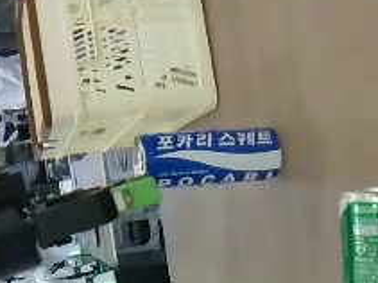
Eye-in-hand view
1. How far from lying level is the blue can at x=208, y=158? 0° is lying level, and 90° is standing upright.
83°
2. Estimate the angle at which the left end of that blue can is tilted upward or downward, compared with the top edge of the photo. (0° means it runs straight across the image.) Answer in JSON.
{"direction": "down", "degrees": 5}
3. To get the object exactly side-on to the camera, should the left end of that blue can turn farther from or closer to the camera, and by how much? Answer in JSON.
{"turn": "farther", "degrees": 24}
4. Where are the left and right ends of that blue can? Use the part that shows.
x=136, y=166 and x=280, y=152
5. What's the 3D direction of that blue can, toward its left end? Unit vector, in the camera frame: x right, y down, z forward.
[-0.92, 0.09, -0.38]
